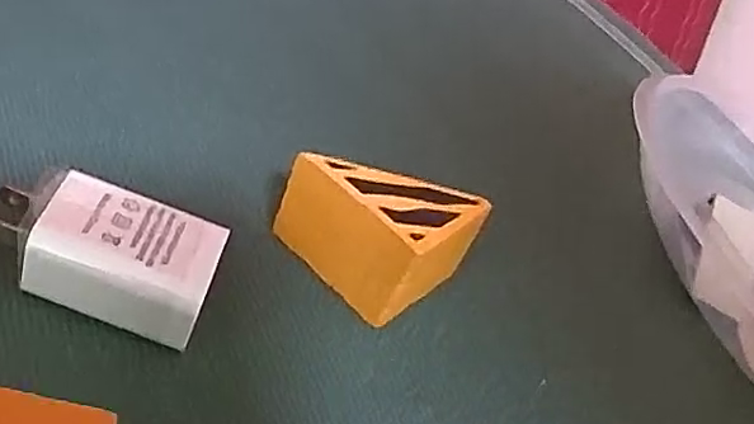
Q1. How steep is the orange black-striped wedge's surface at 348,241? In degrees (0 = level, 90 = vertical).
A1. 90 deg

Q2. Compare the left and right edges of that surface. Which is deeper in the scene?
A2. The left edge

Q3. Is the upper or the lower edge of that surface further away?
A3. The lower edge

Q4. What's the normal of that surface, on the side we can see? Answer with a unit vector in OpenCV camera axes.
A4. [-0.58, 0.31, -0.76]

